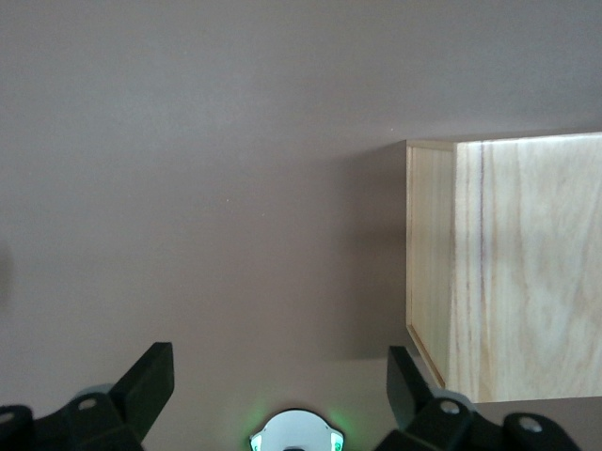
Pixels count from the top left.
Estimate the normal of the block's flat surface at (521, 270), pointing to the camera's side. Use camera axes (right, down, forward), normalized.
[-0.02, 0.24, -0.97]

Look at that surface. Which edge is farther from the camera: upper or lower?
lower

